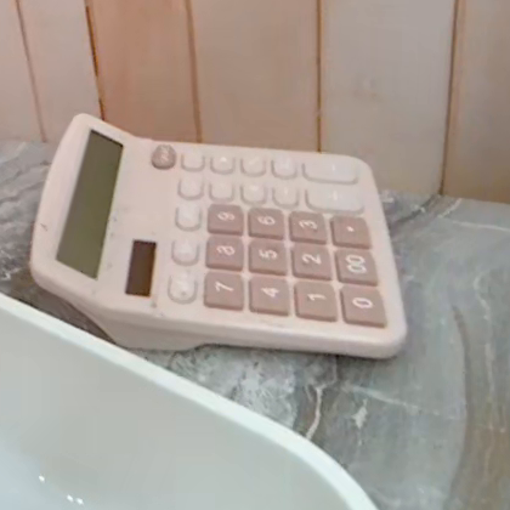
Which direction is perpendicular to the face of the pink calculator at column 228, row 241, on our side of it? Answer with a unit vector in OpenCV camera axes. x=0.10, y=-0.75, z=-0.66
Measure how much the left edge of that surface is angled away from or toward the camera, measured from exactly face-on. 7° toward
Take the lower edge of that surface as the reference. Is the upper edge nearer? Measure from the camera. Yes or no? No
